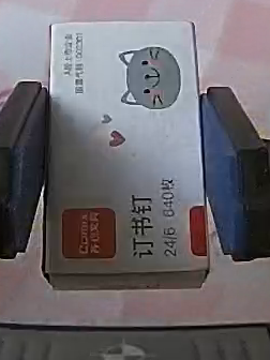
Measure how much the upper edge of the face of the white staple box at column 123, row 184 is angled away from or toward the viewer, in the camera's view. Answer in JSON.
{"direction": "away", "degrees": 22}
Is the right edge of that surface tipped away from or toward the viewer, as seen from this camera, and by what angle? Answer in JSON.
{"direction": "toward", "degrees": 1}
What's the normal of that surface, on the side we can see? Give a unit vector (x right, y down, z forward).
(-0.01, -0.39, -0.92)
